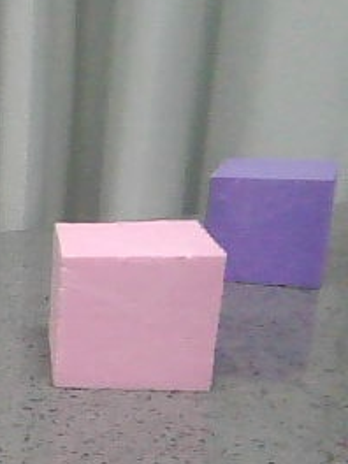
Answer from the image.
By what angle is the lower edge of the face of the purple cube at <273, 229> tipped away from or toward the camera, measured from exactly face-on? Away from the camera by 14°.
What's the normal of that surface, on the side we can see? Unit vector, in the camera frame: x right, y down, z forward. (-0.18, 0.24, -0.95)
